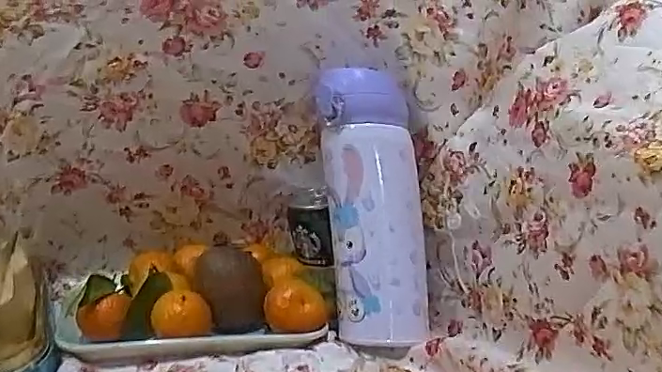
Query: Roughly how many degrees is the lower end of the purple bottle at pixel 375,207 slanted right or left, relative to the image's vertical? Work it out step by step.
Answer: Ends: lower 380,349; upper 360,67
Result: right by 4 deg
